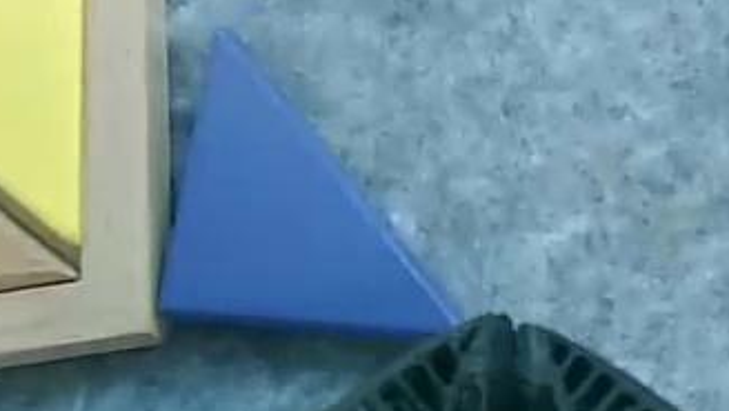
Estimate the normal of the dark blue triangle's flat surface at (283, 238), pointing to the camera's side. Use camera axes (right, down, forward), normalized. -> x=-0.22, y=-0.35, z=-0.91
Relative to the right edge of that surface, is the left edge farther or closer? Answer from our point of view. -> farther
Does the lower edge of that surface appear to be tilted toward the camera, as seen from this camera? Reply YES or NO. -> YES
